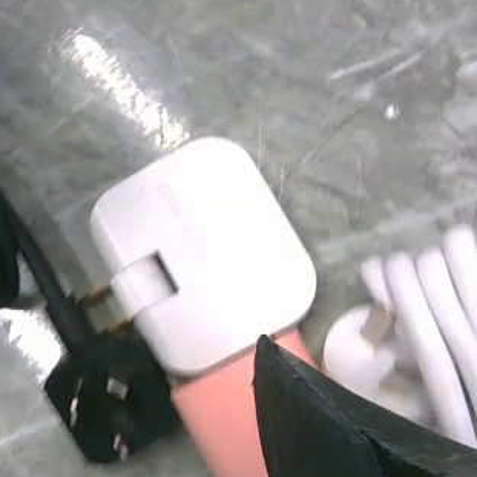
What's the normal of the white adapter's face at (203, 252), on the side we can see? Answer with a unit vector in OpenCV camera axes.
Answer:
[0.02, -0.11, -0.99]
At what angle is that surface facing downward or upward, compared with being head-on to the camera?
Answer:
Up by 5 degrees
